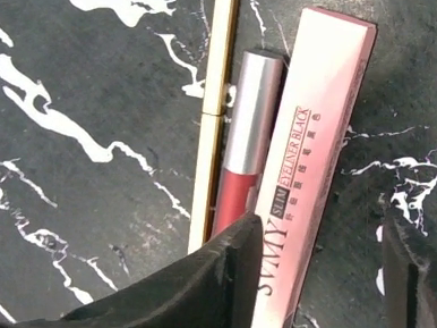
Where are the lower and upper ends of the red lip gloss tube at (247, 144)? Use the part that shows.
(227, 236) and (267, 52)
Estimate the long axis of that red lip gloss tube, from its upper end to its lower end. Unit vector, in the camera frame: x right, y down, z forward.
(-0.18, 0.91, 0.37)
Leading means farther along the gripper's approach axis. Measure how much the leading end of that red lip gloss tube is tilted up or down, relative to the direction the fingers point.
up by 59°
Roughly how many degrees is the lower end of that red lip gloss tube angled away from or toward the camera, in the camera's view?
away by 19°
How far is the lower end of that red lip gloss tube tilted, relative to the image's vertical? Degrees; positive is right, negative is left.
-12
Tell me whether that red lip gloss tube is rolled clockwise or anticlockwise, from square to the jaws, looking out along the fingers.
clockwise
